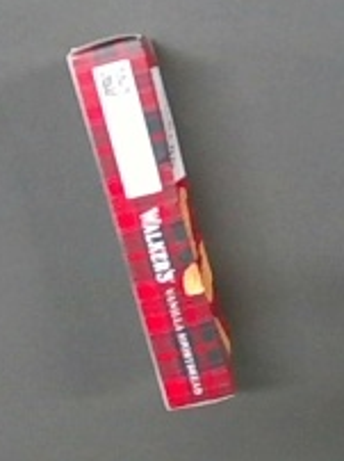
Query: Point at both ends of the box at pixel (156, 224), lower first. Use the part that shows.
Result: (203, 404) and (107, 39)
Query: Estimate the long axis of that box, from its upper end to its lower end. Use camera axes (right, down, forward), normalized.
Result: [0.25, 0.96, 0.15]
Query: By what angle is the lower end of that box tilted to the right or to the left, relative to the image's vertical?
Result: 15° to the right.
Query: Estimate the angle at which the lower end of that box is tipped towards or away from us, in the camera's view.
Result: 9° away from us.
